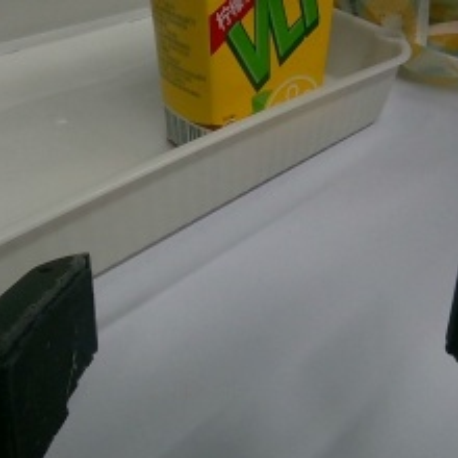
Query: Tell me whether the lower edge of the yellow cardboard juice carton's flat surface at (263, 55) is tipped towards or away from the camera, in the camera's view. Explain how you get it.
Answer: Normal (right, down, forward): [0.59, 0.43, -0.68]
Result: Away.
